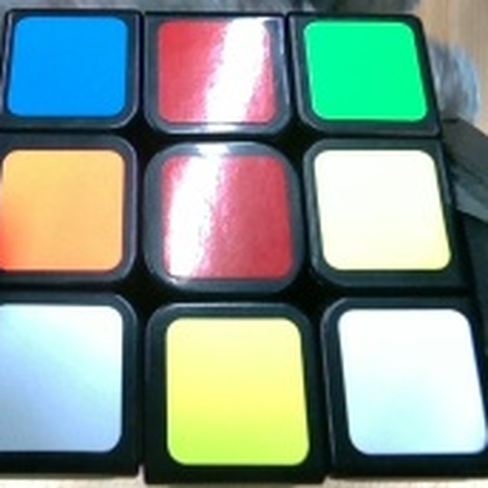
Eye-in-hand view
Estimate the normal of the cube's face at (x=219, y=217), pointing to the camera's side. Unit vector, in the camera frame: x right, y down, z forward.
[0.11, -0.25, -0.96]
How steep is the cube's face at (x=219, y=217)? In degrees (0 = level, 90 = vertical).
16°.
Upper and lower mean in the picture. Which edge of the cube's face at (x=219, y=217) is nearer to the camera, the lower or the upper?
The lower edge.
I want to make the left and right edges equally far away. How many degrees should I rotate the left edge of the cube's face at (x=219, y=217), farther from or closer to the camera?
Turn it 5° farther from the camera.
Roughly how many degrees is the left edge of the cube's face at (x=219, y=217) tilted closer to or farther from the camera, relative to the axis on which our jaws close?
1° farther from the camera.
